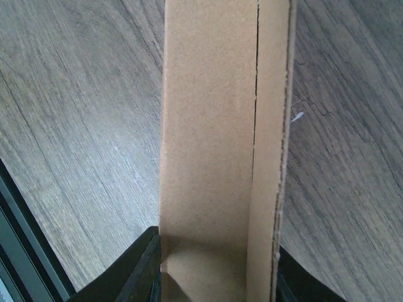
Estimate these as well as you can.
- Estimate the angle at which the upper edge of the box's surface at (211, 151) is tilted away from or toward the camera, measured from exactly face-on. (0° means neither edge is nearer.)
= 6 deg toward
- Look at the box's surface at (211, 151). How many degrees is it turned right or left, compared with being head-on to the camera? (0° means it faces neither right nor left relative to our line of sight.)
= 0 deg
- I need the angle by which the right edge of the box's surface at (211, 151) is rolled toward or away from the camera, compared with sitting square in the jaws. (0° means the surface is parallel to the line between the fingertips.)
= 2 deg toward
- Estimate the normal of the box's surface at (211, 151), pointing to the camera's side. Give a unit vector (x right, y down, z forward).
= [-0.04, 0.09, -0.99]
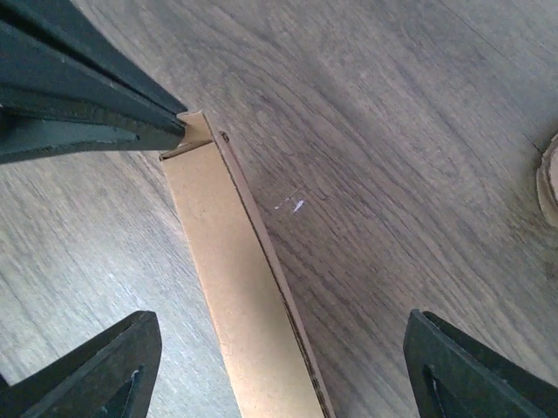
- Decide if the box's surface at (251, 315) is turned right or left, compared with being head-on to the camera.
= left
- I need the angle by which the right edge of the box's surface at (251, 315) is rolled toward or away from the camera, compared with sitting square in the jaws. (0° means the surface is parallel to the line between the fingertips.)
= 5 deg toward
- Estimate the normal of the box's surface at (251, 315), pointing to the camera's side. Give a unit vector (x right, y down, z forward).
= [-0.10, -0.12, -0.99]
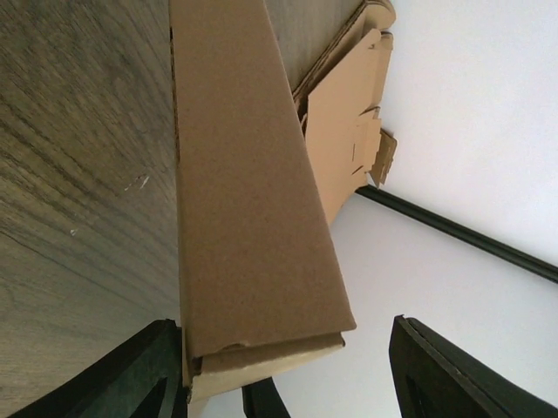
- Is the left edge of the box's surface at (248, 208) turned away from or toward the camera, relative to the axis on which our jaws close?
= toward
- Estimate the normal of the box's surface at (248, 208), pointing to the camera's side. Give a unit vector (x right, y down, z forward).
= [0.18, -0.47, -0.86]
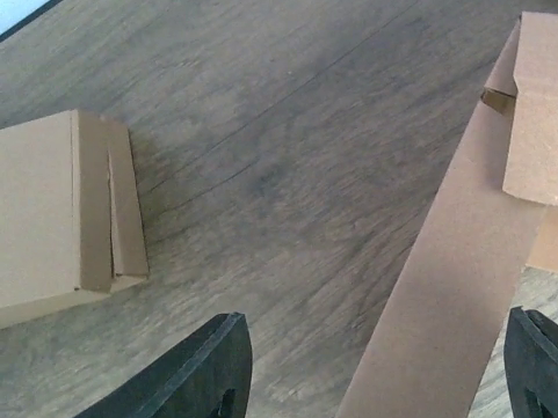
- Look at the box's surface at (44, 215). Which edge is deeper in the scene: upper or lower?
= upper
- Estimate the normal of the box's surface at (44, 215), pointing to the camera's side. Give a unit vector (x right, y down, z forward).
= [-0.37, -0.16, -0.92]
